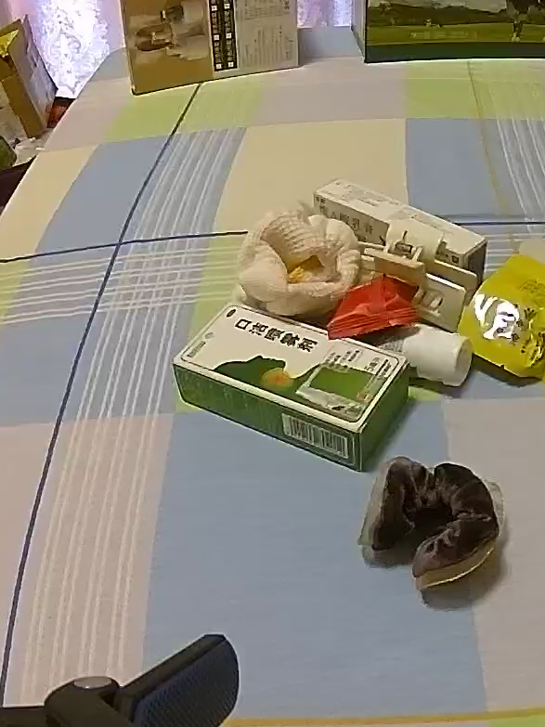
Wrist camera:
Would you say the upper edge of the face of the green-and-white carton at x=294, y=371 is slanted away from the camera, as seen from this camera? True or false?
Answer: true
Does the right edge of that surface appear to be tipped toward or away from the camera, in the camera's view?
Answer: toward
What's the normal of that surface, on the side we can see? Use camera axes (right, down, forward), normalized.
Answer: x=-0.13, y=-0.71, z=-0.69
